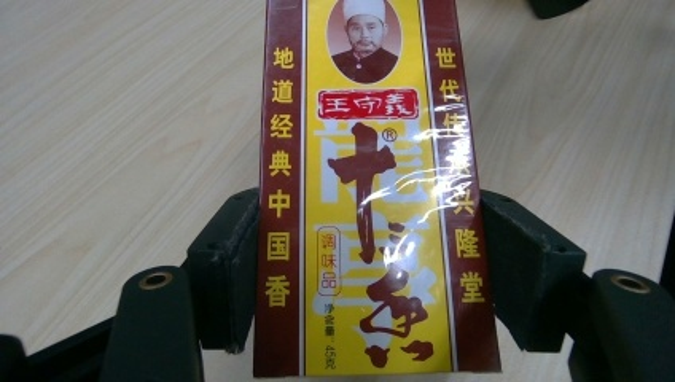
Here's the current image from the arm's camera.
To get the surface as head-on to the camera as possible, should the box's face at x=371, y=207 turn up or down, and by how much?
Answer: turn it 12 deg down
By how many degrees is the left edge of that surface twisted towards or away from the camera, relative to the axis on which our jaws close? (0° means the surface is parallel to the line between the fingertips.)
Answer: 0 deg
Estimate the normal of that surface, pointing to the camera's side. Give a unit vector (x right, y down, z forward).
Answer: (0.00, -0.25, -0.97)
